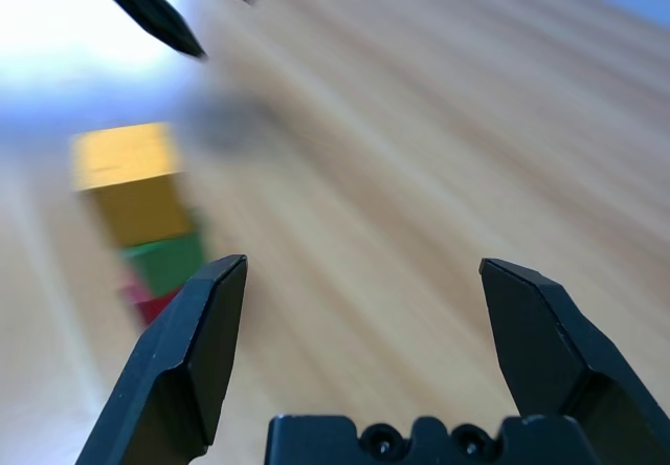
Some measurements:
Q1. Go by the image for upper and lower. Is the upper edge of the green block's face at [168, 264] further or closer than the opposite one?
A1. Closer.

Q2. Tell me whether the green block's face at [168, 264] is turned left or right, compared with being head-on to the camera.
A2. Right.

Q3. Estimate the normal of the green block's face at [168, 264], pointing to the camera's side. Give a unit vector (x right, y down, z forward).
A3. x=0.64, y=0.58, z=-0.50

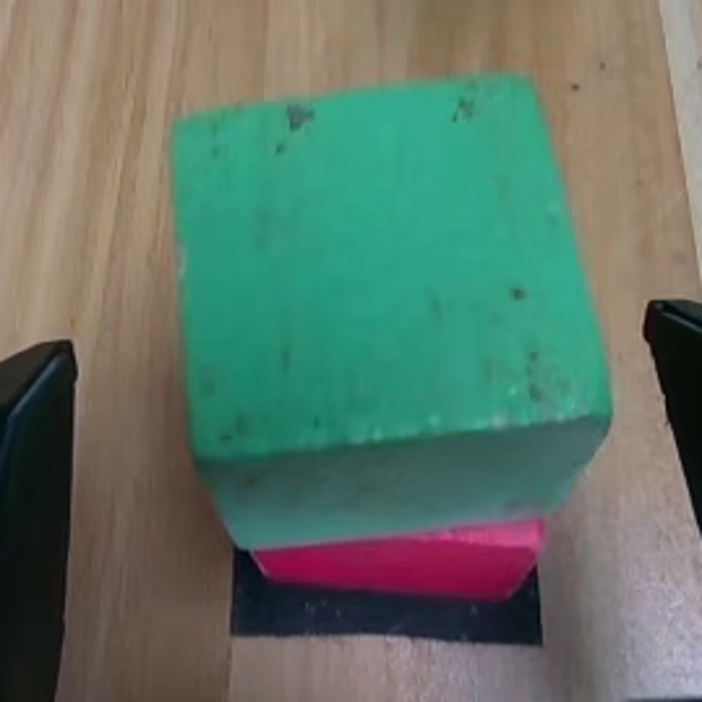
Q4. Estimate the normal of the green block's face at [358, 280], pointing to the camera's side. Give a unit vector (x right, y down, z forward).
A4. x=0.01, y=-0.39, z=-0.92

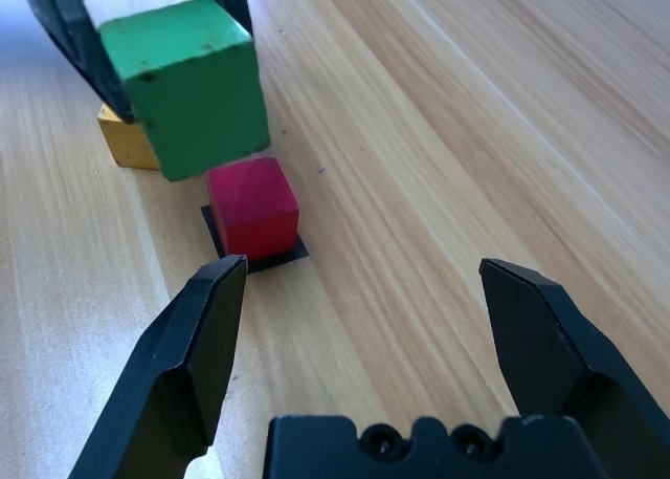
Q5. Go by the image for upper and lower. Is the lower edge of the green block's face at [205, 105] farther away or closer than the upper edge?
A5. Farther away.

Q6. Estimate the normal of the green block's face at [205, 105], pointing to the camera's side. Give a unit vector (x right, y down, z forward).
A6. x=0.48, y=0.70, z=-0.53

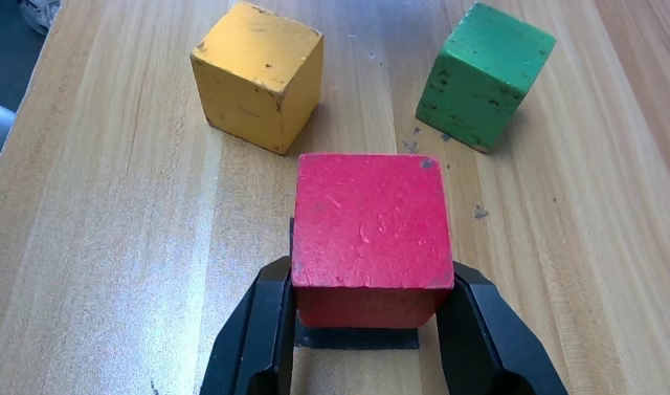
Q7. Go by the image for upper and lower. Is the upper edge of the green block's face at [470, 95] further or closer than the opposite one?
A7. Closer.

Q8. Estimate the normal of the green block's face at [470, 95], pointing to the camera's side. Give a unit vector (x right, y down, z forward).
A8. x=-0.50, y=0.70, z=-0.50

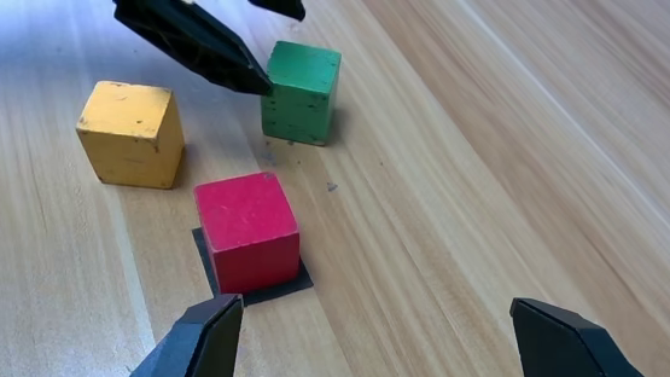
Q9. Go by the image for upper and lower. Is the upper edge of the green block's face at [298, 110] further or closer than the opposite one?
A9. Closer.

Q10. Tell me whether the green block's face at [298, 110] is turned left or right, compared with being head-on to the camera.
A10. Left.

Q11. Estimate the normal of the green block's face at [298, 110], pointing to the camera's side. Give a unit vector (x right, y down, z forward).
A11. x=-0.15, y=0.72, z=-0.68

